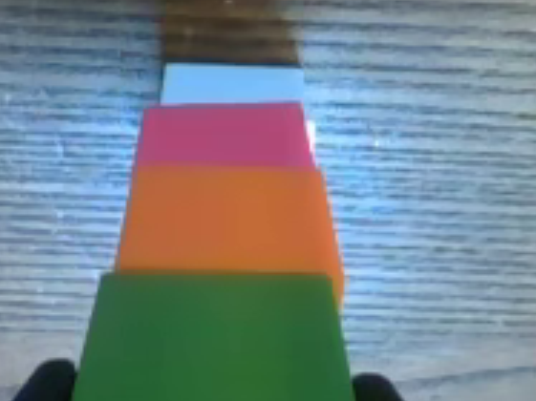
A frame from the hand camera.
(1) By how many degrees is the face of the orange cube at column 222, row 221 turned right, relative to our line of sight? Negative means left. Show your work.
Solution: Normal (right, down, forward): (0.00, -0.87, -0.49)
Result: -2
